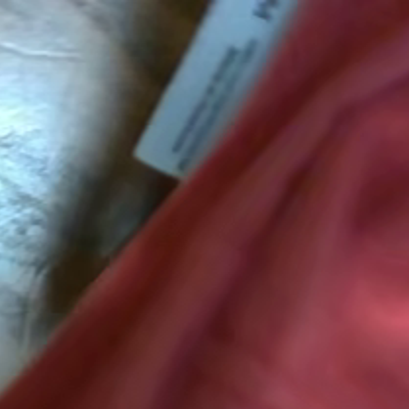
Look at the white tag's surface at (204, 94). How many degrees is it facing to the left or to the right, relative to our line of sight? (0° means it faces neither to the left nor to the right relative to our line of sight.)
right by 3°
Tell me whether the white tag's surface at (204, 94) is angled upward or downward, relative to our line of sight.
down
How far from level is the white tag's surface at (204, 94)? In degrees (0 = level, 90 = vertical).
0°
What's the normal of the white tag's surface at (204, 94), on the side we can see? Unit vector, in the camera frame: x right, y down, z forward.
(0.04, 0.37, -0.93)
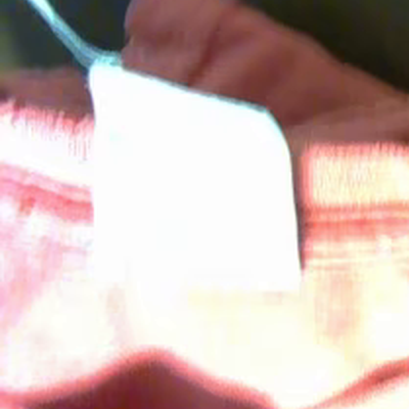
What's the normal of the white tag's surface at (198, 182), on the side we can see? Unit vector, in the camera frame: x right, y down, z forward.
(-0.57, 0.43, -0.69)
